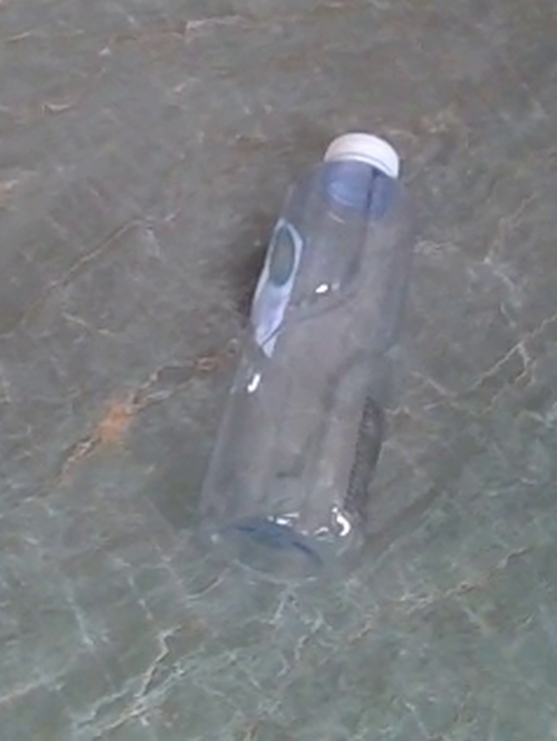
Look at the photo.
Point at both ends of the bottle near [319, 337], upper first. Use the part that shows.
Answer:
[360, 132] and [275, 553]
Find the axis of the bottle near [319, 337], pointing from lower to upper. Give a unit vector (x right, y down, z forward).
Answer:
x=0.20, y=-0.82, z=0.53
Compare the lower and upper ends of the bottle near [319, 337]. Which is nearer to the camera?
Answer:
The lower end
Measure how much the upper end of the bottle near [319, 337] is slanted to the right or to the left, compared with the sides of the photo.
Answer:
To the right by 11 degrees
